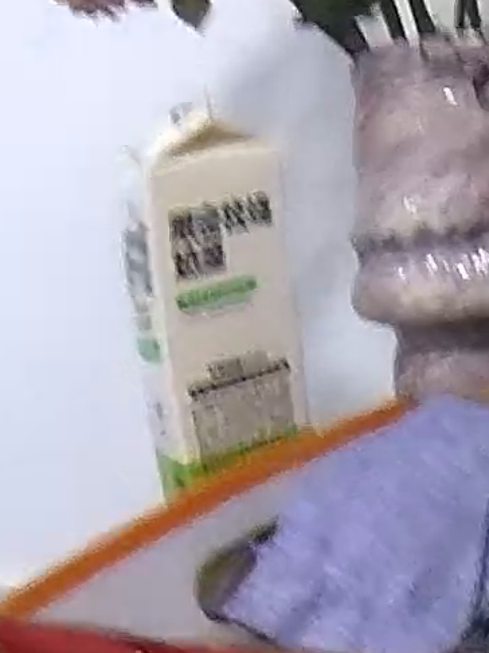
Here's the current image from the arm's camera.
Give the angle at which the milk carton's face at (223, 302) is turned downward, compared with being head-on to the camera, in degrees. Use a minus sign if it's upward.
0
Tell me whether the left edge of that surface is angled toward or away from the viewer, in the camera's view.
toward the viewer
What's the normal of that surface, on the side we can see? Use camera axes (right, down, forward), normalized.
x=0.30, y=0.02, z=-0.95
